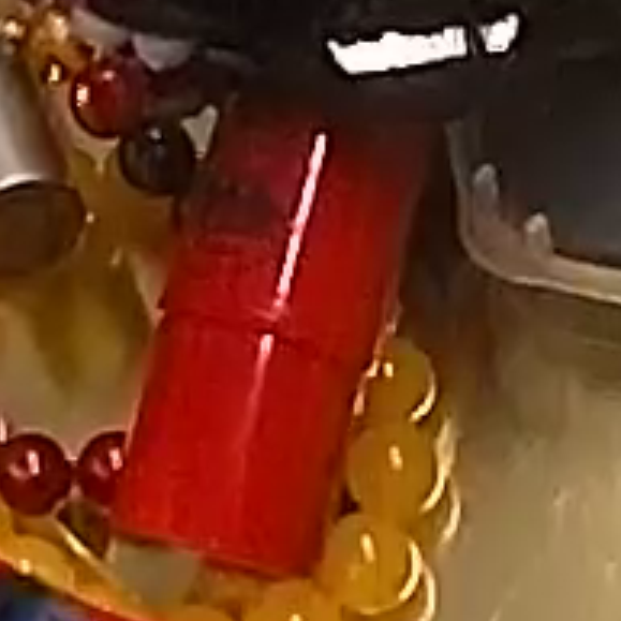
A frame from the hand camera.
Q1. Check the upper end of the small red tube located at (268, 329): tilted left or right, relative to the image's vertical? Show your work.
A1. Ends: upper (330, 97); lower (211, 562)
Result: Right

